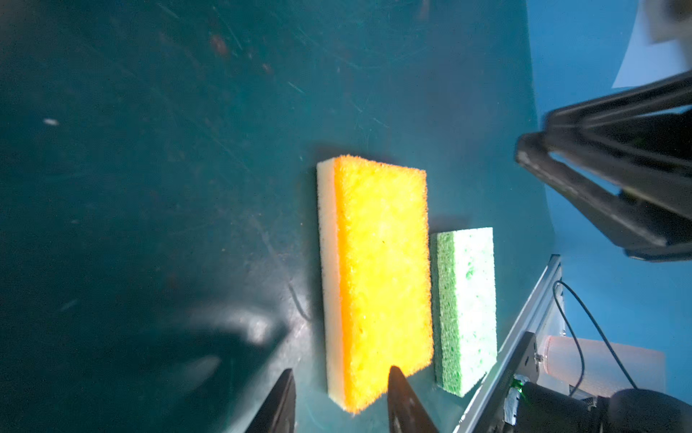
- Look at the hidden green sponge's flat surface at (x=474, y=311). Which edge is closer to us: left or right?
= the left edge
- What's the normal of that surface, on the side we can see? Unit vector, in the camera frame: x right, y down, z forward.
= (0.62, -0.06, -0.78)
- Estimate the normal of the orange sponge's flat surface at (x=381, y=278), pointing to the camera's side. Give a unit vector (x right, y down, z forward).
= (0.61, -0.06, -0.79)
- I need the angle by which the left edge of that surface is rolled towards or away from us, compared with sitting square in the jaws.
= 36° towards us
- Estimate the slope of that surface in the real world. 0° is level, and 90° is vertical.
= 2°
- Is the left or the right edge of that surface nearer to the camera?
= the left edge
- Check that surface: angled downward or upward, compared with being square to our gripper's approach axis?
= upward
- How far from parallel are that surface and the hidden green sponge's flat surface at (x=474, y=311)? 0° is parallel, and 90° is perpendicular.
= 1°
